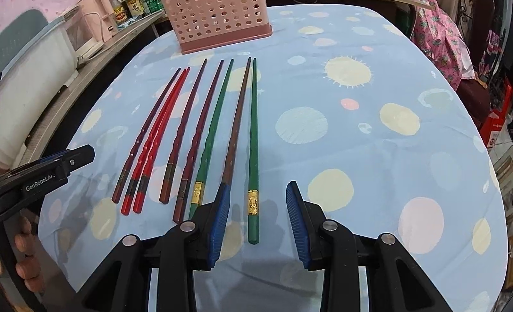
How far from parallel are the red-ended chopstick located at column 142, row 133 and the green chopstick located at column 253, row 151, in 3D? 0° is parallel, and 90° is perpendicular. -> 4°
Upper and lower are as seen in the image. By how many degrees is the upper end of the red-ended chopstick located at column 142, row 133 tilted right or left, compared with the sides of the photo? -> right by 26°
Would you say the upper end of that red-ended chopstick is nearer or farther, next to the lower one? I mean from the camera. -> farther
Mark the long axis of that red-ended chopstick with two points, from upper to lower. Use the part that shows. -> column 179, row 68 and column 114, row 202
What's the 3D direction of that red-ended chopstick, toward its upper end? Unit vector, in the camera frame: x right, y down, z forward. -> x=0.07, y=-0.83, z=0.55
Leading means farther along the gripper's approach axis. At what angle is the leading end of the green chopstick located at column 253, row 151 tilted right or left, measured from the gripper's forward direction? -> 0°
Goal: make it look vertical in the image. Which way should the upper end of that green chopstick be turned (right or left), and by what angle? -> 0°
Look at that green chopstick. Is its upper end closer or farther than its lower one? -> farther
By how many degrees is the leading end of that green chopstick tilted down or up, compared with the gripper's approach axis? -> up by 36°
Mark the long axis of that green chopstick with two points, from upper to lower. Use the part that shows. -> column 254, row 58 and column 253, row 244
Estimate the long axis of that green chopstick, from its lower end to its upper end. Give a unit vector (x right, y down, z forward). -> x=0.00, y=-0.83, z=0.56
